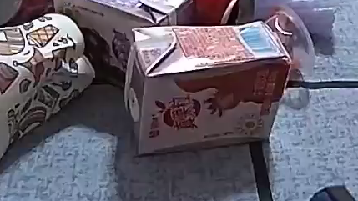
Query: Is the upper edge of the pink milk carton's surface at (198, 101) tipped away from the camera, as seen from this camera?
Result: no
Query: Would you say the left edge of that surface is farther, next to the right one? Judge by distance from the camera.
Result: no
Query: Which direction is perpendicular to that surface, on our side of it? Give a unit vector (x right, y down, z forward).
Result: (0.32, 0.64, -0.70)
